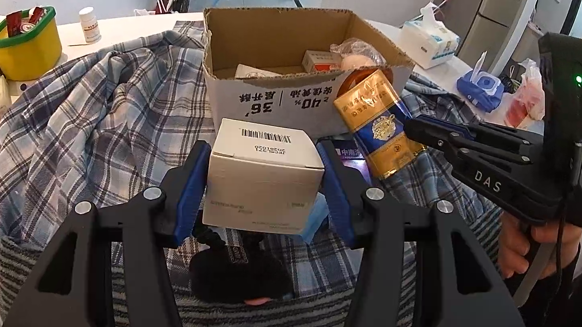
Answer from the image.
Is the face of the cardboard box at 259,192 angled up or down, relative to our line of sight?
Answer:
Down.
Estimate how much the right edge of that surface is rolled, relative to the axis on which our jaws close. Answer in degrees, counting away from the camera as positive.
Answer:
1
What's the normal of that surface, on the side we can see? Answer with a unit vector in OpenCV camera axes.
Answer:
x=0.14, y=0.53, z=-0.84
